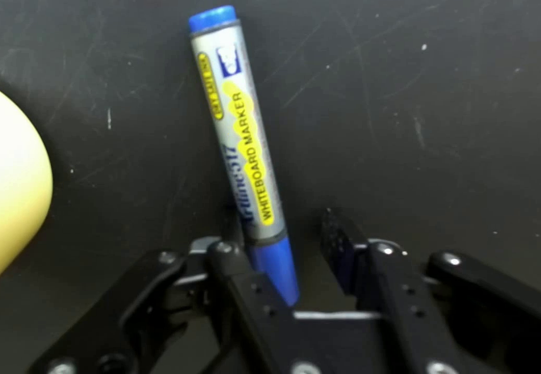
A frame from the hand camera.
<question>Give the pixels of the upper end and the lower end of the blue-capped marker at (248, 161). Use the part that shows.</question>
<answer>(209, 10) and (286, 306)</answer>
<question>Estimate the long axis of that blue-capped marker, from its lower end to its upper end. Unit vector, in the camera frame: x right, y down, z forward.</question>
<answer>(-0.21, -0.90, -0.39)</answer>
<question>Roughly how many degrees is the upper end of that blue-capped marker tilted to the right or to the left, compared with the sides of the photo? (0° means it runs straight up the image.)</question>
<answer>to the left by 14 deg</answer>
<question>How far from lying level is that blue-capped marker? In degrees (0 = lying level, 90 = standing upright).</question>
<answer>1 deg</answer>
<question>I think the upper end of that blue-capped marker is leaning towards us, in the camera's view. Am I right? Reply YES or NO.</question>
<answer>YES</answer>
